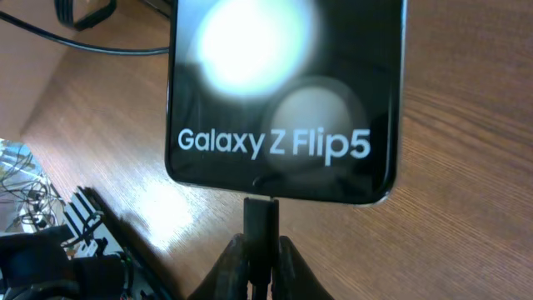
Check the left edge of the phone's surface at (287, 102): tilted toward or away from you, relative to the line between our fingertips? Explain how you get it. Normal (right, down, forward): (-0.34, 0.00, -0.94)
Line between the fingertips: (1.00, 0.01, 0.00)
Result: away
